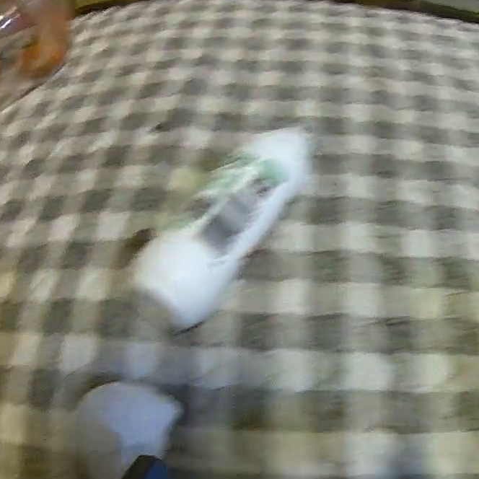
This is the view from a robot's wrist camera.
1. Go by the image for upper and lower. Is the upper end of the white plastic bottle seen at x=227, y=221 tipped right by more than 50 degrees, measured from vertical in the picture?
No
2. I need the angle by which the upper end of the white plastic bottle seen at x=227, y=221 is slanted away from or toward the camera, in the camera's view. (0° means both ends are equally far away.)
Away from the camera by 30 degrees
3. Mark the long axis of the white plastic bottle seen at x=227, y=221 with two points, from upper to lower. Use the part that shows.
x=301, y=129 and x=159, y=317
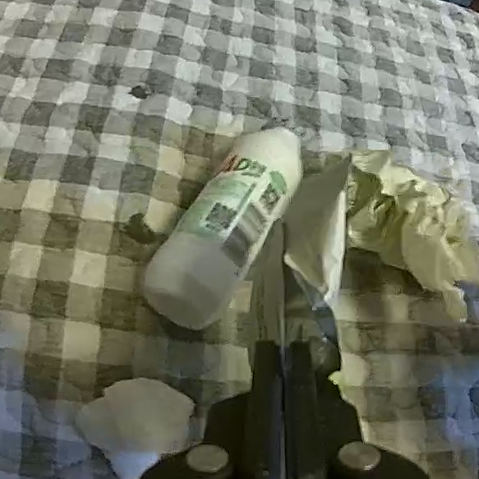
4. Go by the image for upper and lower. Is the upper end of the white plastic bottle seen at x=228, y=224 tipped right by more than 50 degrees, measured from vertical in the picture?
No
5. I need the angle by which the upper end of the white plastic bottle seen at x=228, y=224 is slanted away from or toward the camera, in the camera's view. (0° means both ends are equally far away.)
Away from the camera by 31 degrees
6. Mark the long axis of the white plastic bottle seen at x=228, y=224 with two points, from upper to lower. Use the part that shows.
x=288, y=129 and x=169, y=320
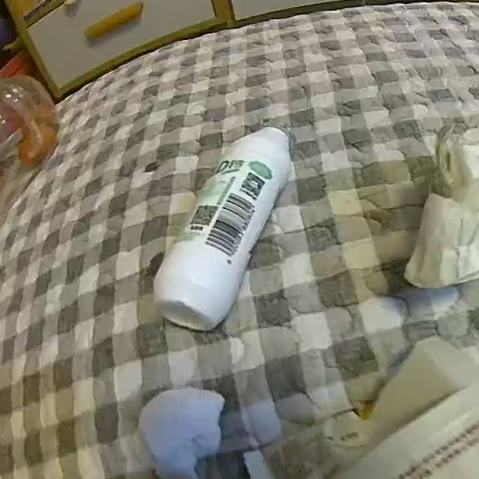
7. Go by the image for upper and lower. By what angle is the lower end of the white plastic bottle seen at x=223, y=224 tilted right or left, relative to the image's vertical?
Left by 26 degrees
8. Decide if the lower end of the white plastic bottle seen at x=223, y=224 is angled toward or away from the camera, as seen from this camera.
Toward the camera
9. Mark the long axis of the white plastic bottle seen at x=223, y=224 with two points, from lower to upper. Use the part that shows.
x=181, y=325 and x=276, y=128
